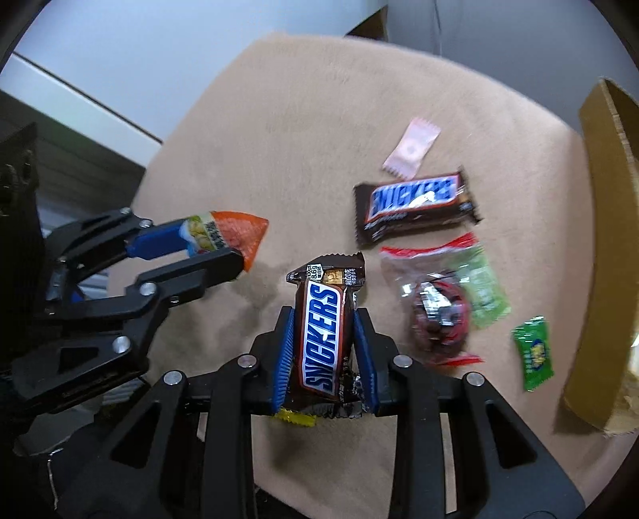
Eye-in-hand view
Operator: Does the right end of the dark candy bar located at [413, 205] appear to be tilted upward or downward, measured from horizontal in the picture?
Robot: Up
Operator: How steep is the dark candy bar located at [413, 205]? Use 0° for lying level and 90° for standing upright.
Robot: 4 degrees
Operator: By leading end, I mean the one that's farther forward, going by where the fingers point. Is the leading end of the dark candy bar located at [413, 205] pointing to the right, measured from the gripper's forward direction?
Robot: No
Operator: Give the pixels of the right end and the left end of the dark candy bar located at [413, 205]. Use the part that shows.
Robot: [475, 193] and [351, 218]
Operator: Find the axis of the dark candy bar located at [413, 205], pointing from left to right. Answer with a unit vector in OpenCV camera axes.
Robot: [0.91, -0.16, -0.37]
